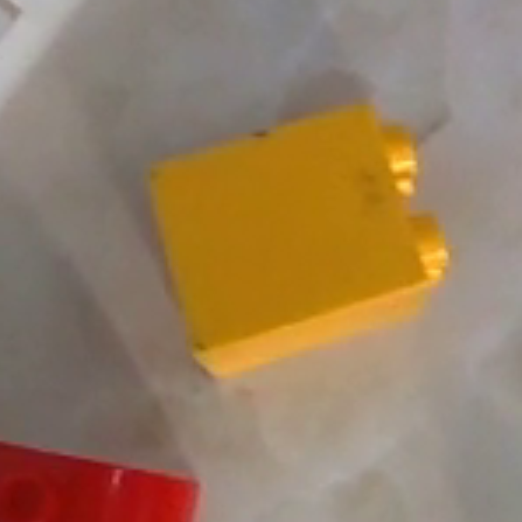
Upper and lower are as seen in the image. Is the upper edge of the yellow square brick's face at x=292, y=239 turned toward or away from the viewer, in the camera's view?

away

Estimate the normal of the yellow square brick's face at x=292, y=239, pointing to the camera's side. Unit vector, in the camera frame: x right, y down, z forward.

x=-0.07, y=-0.18, z=-0.98

